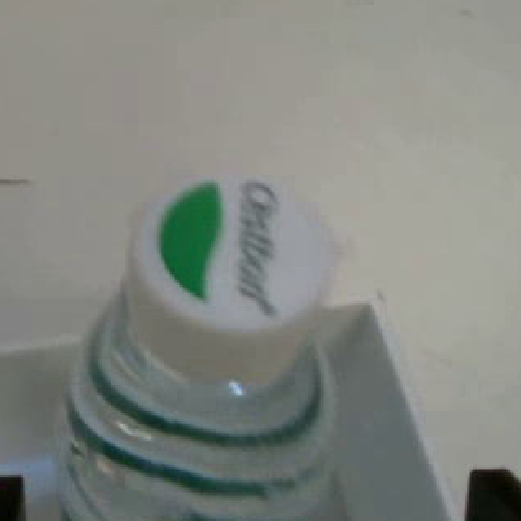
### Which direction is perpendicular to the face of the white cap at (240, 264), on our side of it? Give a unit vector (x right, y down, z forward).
[0.14, -0.54, -0.83]

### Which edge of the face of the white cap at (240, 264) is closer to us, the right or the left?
left

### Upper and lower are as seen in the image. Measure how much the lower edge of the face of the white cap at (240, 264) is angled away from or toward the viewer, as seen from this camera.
toward by 33°

